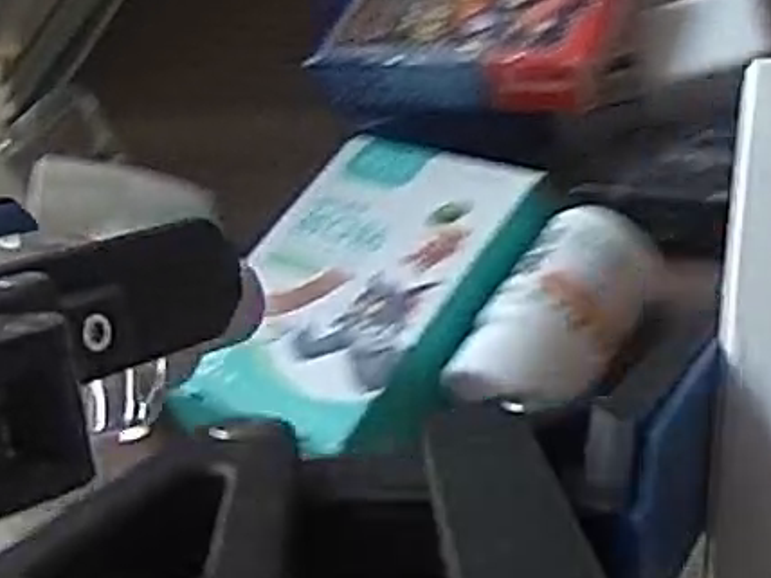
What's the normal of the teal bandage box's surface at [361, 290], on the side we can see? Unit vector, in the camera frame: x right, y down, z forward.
x=-0.36, y=-0.68, z=-0.64
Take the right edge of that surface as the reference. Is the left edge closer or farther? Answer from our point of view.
farther
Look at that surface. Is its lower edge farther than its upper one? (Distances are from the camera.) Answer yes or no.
no
